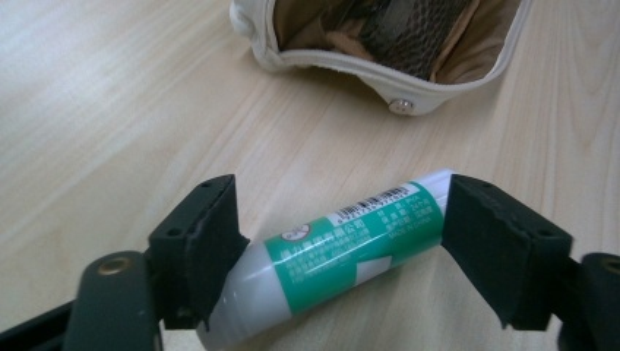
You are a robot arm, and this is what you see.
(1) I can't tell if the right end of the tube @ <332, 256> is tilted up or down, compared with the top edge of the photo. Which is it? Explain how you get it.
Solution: Ends: right <462, 189>; left <195, 326>
Result: up
